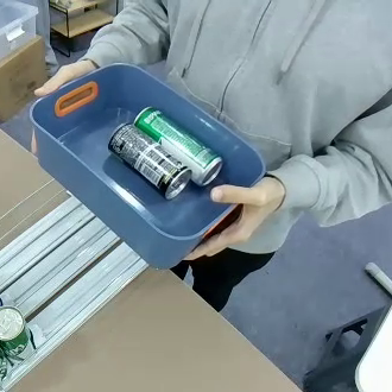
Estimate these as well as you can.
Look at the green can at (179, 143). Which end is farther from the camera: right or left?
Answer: The left end
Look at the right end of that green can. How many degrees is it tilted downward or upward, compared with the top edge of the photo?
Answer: 39° downward
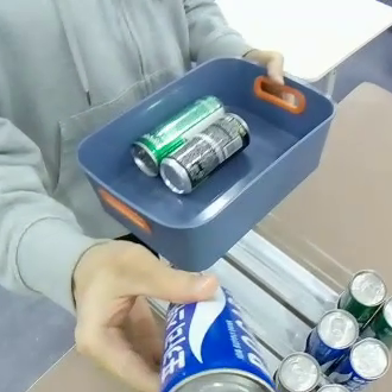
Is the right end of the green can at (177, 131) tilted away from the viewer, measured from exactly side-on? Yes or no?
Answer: Yes
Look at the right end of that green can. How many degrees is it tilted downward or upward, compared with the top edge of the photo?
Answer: 36° upward
